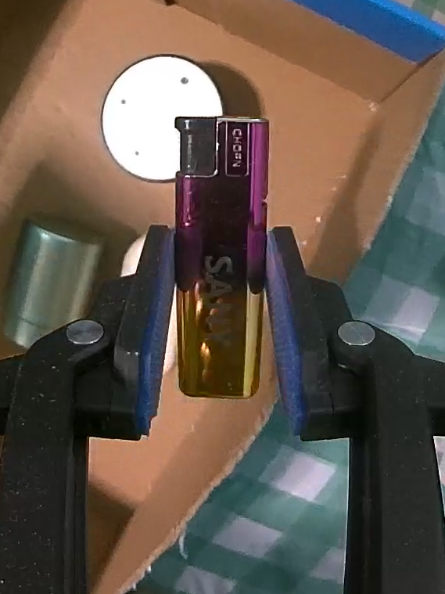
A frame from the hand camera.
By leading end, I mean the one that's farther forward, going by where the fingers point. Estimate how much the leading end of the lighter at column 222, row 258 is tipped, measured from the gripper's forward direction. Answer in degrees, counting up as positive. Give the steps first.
Ends: upper column 221, row 117; lower column 224, row 398
Axis, lower to upper (right, down, forward): (-0.01, -0.97, -0.25)
Fingers: (-0.01, -0.58, 0.81)
Result: 69

